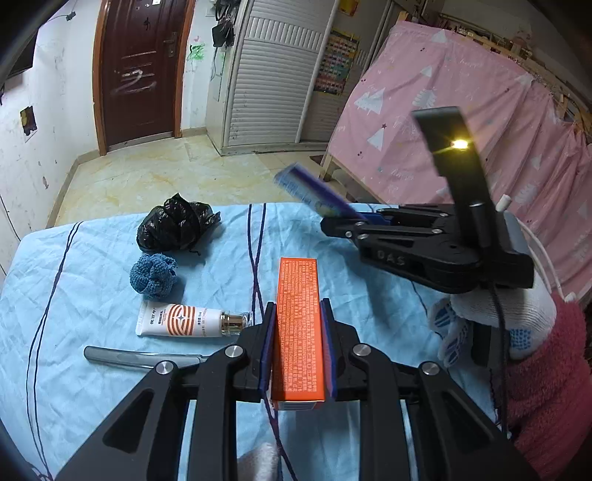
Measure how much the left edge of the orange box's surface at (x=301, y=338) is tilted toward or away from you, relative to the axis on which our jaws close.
Toward by 1 degree.
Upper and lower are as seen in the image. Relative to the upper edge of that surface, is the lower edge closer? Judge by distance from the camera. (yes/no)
Yes.
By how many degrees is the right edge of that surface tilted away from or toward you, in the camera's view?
Away by 3 degrees.
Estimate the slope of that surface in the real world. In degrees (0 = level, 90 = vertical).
13 degrees.
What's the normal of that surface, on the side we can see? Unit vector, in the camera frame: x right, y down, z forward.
[0.03, -0.76, -0.65]
